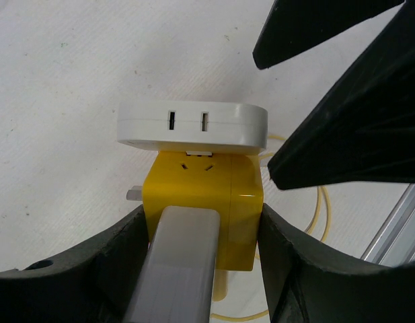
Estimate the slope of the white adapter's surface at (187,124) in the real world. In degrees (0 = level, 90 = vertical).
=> 12 deg
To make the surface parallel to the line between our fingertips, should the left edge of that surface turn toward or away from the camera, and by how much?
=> turn it toward the camera by 2 deg
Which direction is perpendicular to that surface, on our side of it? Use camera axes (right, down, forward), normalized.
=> x=-0.07, y=0.00, z=-1.00
